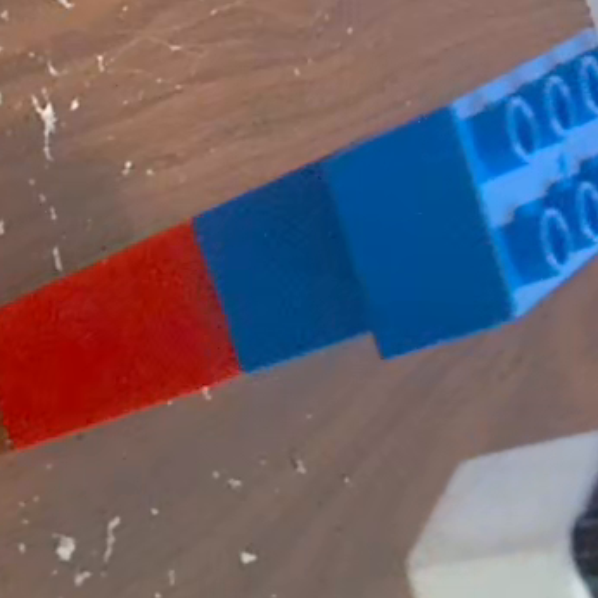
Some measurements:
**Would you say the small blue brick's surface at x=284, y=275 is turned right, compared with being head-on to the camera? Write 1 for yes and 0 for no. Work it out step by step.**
Normal (right, down, forward): [-0.64, 0.24, -0.73]
Result: 0

